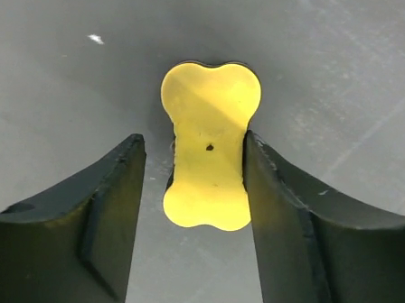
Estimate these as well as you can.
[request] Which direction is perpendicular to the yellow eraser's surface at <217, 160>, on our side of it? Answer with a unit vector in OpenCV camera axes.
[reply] x=-0.03, y=0.39, z=-0.92
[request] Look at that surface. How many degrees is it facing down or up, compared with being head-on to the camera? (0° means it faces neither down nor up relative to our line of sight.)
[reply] down by 25 degrees
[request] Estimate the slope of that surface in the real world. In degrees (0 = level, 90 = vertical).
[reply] 4 degrees
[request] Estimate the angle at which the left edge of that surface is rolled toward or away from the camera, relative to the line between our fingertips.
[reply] away from the camera by 2 degrees
